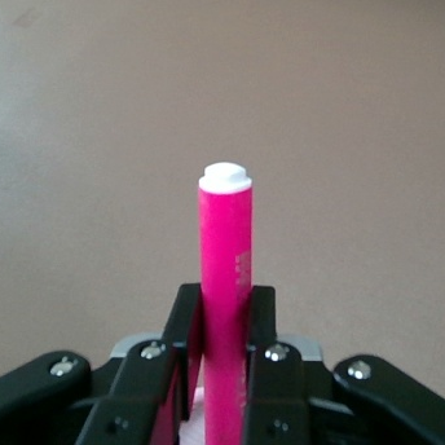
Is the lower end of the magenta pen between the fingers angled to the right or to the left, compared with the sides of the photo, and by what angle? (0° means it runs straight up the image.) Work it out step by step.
Ends: lower column 225, row 444; upper column 224, row 163
Result: 0 degrees.
